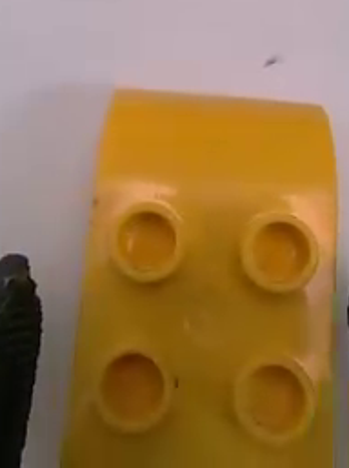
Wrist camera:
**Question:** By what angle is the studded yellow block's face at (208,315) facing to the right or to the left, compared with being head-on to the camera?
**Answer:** 0°

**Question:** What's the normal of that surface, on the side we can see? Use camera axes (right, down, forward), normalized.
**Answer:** (-0.05, 0.05, -1.00)

